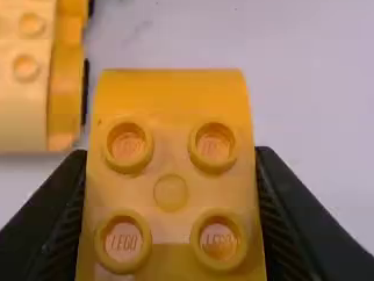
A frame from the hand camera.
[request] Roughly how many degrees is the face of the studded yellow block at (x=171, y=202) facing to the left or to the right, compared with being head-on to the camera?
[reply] Right by 1 deg
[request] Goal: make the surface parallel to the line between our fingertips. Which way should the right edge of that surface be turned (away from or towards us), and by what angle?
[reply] Turn it towards us by 2 deg
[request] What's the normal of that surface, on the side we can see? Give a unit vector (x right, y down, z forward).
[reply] (0.04, -0.23, -0.97)
